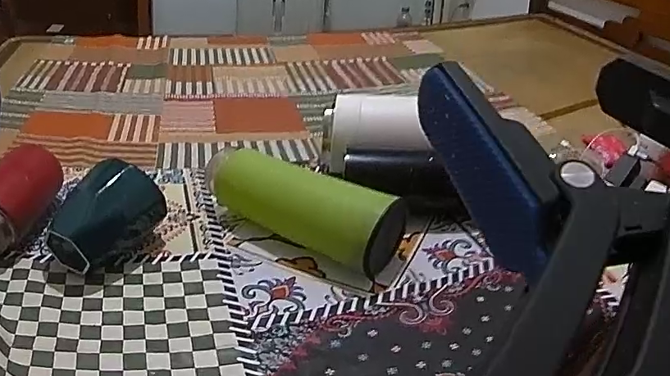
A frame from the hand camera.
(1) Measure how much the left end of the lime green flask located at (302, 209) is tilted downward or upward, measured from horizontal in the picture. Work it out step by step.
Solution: Ends: left (208, 166); right (398, 246)
Result: 23° up.
